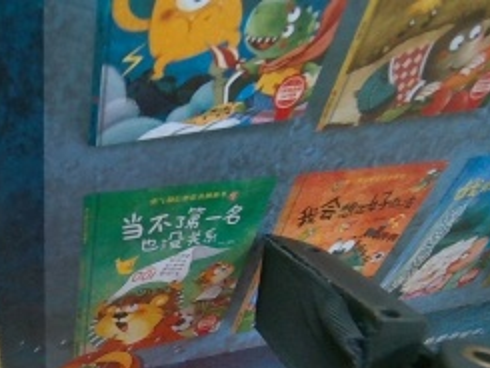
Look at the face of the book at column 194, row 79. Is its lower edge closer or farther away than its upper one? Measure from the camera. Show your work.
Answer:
Normal (right, down, forward): [0.51, 0.52, -0.68]
Result: Farther away.
